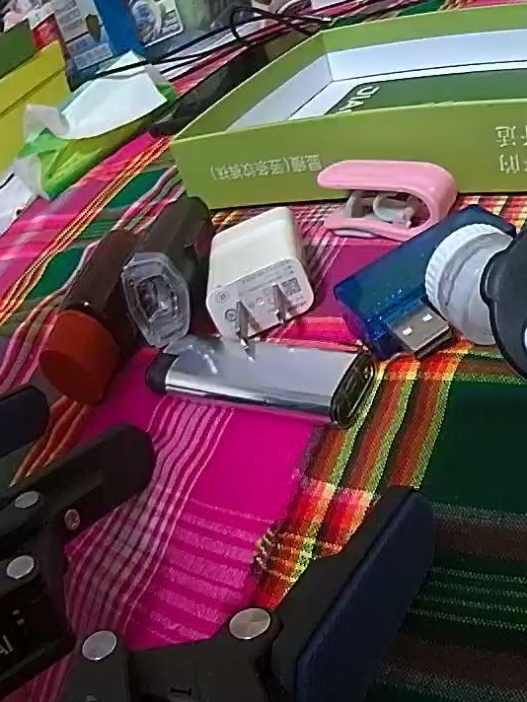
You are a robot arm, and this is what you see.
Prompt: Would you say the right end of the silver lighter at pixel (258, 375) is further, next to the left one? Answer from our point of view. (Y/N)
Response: N

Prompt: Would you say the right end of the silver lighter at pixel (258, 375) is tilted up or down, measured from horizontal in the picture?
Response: Down

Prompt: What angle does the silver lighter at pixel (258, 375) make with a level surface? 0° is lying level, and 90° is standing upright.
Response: 1 degree

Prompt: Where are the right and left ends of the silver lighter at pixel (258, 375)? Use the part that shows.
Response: (368, 390) and (149, 358)

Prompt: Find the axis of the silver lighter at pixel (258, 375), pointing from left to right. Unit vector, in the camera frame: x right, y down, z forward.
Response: [0.75, 0.07, -0.66]

